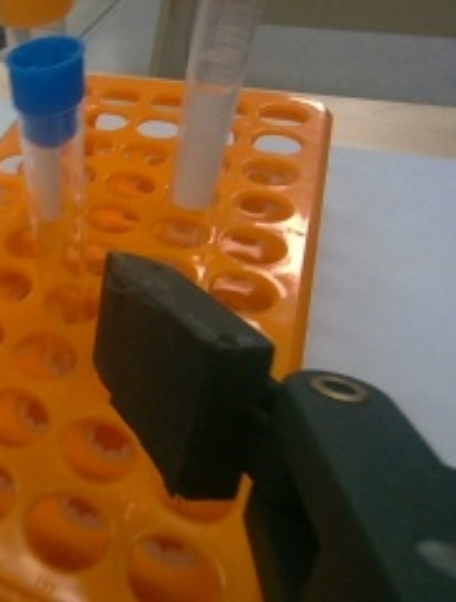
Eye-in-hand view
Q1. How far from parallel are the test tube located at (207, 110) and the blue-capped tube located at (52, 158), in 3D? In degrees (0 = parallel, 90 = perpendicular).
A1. 17°

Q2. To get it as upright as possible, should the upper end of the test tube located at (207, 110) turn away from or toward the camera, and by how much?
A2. Turn it toward the camera by 2°

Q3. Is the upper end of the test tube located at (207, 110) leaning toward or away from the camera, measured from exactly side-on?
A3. Toward

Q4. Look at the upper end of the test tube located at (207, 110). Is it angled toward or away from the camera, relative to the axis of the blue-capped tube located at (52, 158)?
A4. Away

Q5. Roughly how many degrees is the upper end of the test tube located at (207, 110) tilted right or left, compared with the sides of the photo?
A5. Right by 11°

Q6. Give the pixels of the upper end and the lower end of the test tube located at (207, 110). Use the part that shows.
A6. (229, 0) and (188, 207)

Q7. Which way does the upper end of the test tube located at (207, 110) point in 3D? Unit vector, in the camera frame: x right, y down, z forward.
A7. (0.19, -0.73, -0.65)

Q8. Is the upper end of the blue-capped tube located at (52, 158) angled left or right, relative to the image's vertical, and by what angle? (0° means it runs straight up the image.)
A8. Left by 4°

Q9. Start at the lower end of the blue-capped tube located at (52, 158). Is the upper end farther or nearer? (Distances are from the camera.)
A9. Nearer

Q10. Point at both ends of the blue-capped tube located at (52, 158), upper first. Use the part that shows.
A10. (45, 37) and (59, 268)

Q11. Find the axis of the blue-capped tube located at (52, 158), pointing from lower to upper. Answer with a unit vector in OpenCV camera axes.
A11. (0.20, -0.50, -0.84)

